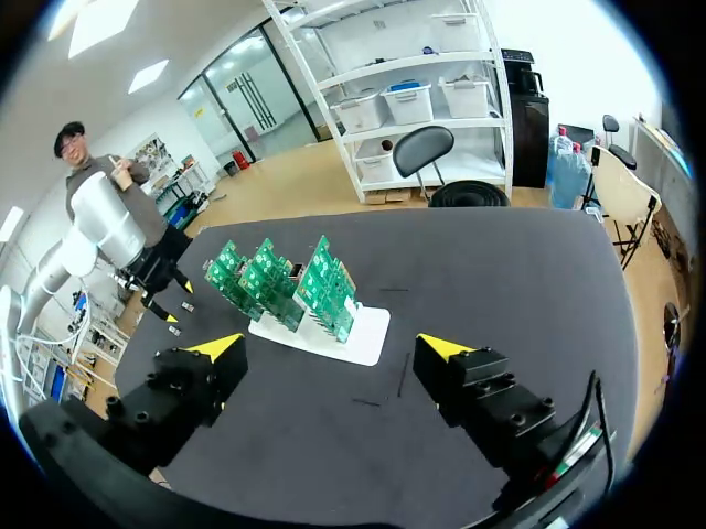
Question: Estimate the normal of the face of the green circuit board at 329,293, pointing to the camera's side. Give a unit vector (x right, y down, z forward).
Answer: [0.90, 0.03, -0.43]

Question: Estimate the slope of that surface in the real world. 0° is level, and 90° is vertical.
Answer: 89 degrees.

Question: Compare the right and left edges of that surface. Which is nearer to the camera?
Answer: The left edge.

